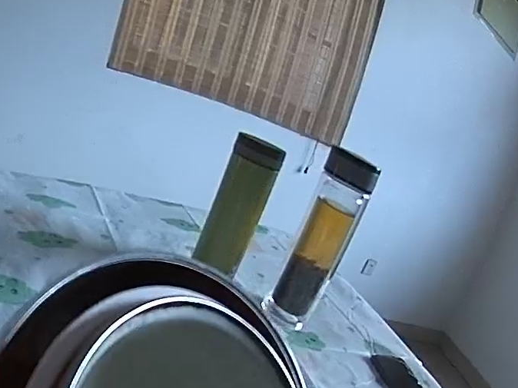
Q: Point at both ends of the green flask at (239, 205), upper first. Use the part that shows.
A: (263, 140) and (212, 269)
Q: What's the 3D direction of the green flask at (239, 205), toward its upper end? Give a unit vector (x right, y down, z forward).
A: x=0.38, y=-0.91, z=-0.18
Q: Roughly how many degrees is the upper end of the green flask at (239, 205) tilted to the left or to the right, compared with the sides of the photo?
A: Right by 21 degrees.
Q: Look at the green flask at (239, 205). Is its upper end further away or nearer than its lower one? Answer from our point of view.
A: Nearer.
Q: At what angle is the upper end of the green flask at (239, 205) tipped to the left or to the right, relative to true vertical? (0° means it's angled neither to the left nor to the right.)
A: Left by 1 degree.
